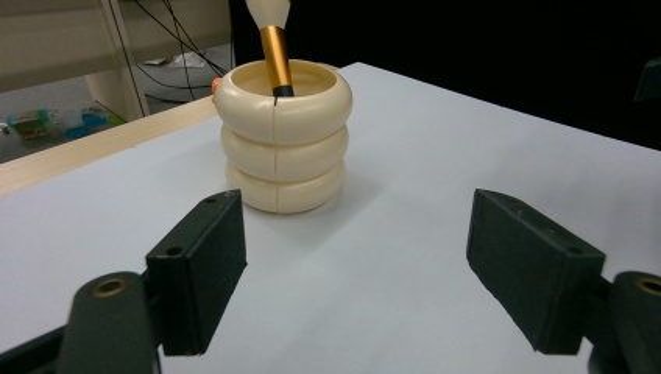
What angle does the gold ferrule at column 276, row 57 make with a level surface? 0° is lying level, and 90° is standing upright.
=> 48 deg
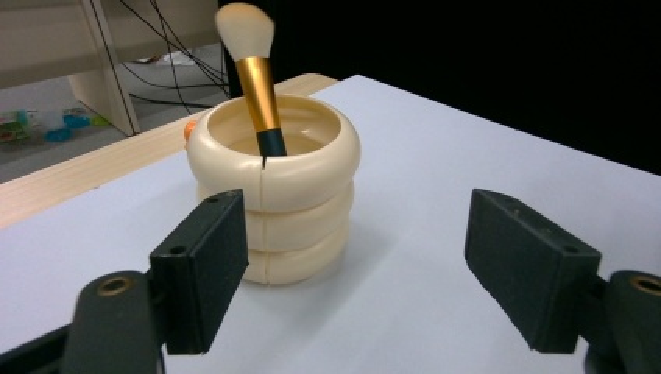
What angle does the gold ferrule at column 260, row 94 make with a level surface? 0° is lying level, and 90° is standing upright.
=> 56 deg
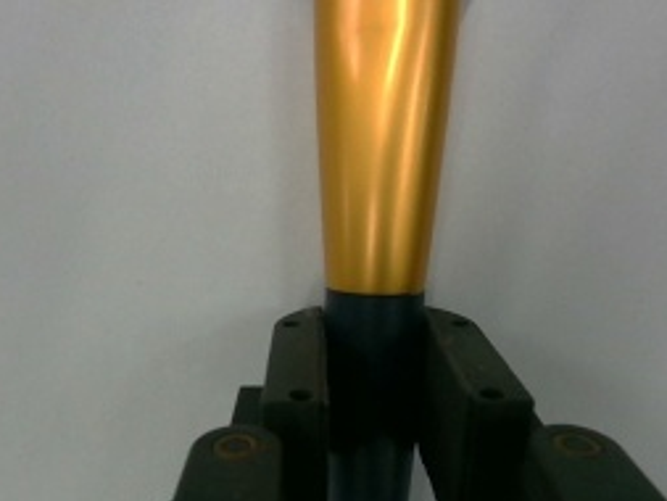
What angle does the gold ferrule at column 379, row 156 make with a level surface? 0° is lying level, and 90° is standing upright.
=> 5 deg
